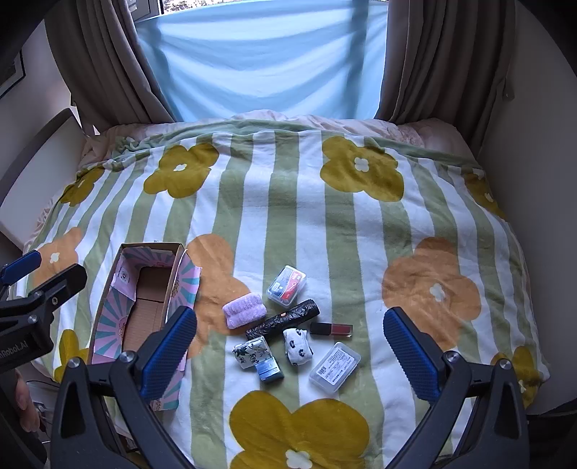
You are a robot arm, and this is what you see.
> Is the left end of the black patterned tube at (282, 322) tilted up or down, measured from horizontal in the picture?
down
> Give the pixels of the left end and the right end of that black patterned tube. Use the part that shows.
(246, 337) and (318, 306)
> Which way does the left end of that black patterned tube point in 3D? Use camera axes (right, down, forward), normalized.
(-0.92, 0.36, -0.18)
